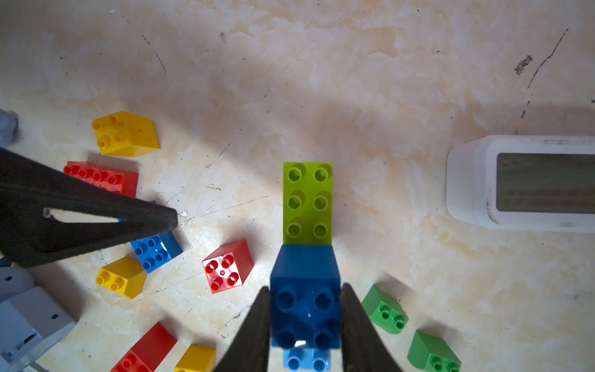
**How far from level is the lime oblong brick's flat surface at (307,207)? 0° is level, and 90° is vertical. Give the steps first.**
Normal (right, down, forward): [-0.06, 0.02, -1.00]
Up: [-0.05, 0.06, -1.00]
Result: 2 degrees.

